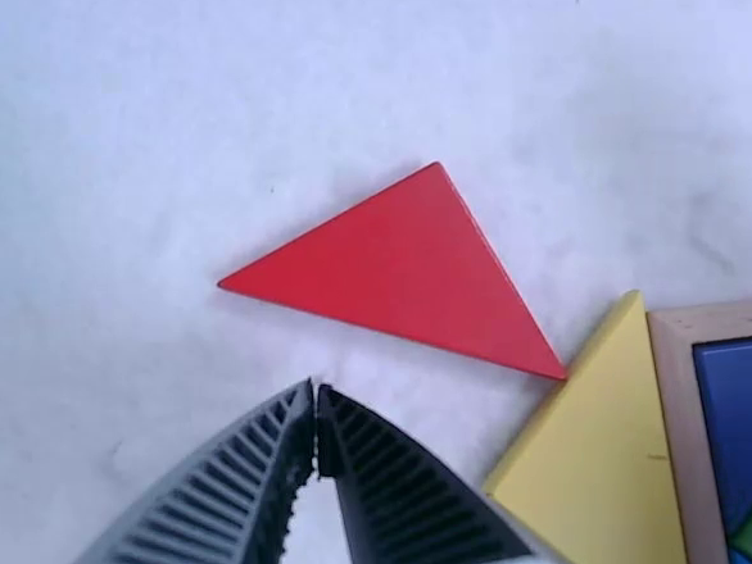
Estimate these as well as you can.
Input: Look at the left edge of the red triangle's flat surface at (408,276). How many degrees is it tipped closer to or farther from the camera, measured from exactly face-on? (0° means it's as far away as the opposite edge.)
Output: 6 degrees closer.
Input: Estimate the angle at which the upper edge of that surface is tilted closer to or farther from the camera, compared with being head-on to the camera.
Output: 9 degrees farther.
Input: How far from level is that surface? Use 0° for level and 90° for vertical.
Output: 1 degree.
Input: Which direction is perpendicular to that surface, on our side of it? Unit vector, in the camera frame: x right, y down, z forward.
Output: x=0.06, y=-0.15, z=-0.99
